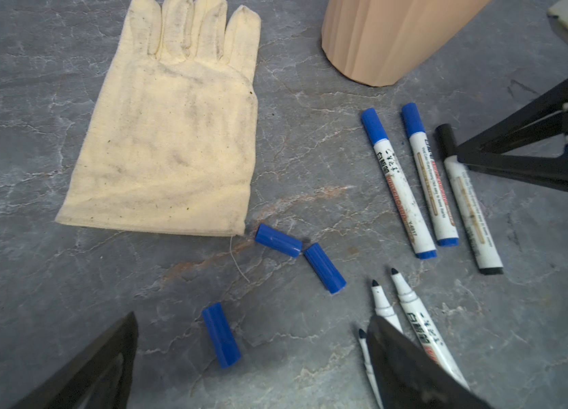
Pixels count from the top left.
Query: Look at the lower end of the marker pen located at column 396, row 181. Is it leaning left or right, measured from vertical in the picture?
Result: Right.
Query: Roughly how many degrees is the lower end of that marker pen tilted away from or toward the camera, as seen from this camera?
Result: Toward by 14 degrees.
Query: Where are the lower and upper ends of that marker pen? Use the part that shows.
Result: column 429, row 258 and column 366, row 110
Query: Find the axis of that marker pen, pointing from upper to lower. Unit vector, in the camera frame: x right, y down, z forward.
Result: (0.24, 0.93, -0.28)
